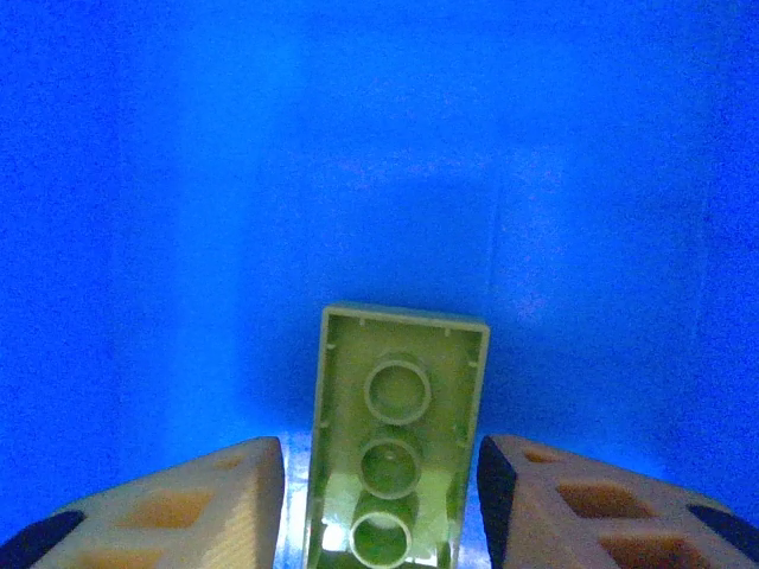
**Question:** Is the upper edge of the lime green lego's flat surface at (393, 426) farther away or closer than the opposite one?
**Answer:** closer

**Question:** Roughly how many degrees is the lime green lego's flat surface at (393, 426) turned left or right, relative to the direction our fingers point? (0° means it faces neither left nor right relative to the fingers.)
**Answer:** 9 degrees left

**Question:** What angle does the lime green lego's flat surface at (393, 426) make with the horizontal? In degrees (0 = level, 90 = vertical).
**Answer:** 3 degrees

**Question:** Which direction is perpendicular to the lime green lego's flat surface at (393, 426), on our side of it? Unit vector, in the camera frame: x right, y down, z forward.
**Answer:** (-0.15, 0.13, -0.98)

